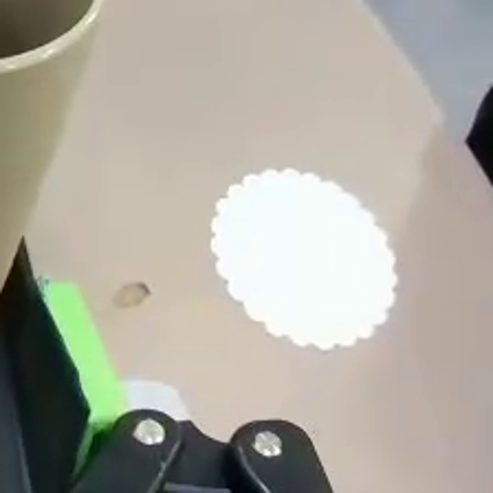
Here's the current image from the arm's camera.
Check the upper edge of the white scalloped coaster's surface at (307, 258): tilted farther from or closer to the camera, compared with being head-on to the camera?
farther
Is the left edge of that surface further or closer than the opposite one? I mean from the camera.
closer
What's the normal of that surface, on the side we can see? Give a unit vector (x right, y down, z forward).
[0.36, -0.58, -0.73]
